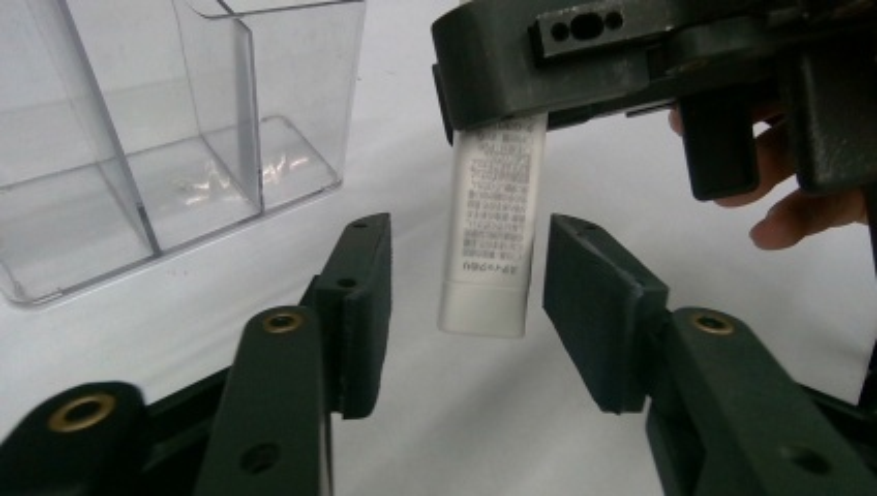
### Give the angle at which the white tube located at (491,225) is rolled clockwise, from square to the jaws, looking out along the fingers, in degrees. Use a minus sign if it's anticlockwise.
5

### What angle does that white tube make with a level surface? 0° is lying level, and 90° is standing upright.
45°

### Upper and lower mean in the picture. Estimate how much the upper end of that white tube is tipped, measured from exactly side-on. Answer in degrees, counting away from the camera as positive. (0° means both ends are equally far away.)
-3

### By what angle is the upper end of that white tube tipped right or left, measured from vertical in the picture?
Right by 6°

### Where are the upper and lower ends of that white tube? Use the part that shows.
(503,111) and (479,335)

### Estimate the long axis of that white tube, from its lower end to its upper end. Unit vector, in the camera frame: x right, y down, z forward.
x=0.09, y=-0.99, z=-0.11

